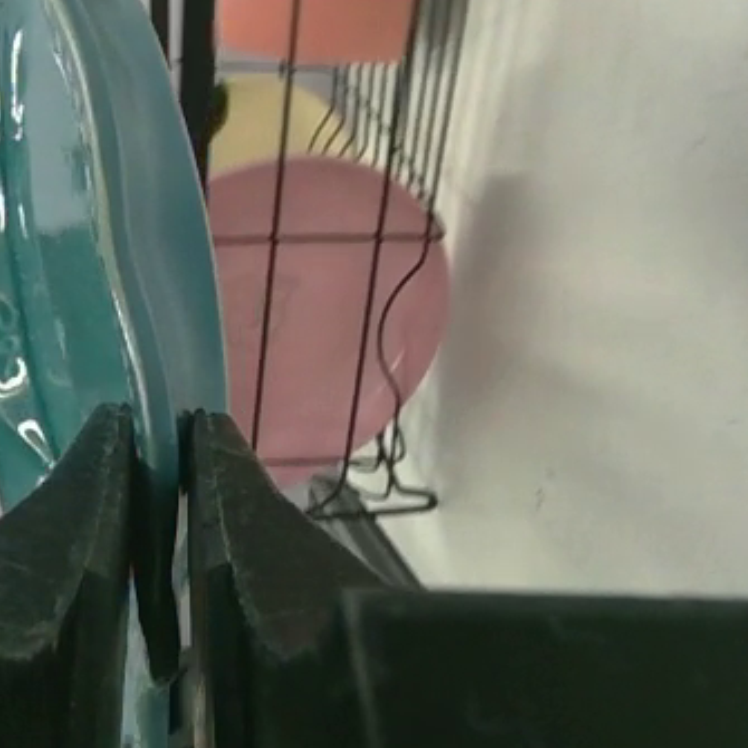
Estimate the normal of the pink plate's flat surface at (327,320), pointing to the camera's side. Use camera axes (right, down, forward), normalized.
x=0.46, y=0.51, z=-0.73
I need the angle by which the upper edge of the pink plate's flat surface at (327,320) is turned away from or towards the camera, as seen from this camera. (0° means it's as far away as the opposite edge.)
31° towards
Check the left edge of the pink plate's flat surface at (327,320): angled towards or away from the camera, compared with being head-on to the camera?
towards
